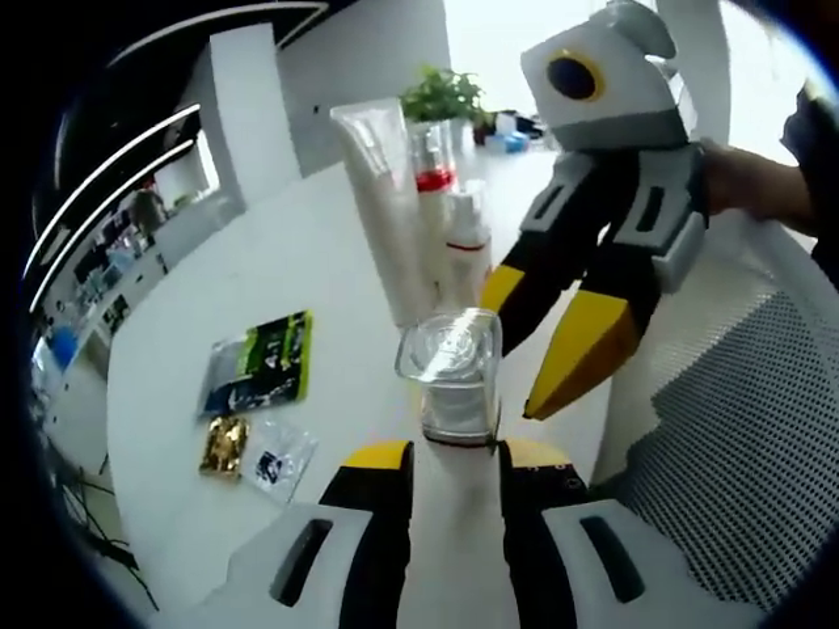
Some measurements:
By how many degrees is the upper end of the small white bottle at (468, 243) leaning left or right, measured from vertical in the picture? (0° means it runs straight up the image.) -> 2° left
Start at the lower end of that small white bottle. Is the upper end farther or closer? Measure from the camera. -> closer
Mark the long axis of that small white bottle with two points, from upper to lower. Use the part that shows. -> (466, 180) and (470, 307)
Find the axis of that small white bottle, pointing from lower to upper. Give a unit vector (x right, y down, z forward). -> x=-0.13, y=-0.80, z=-0.59
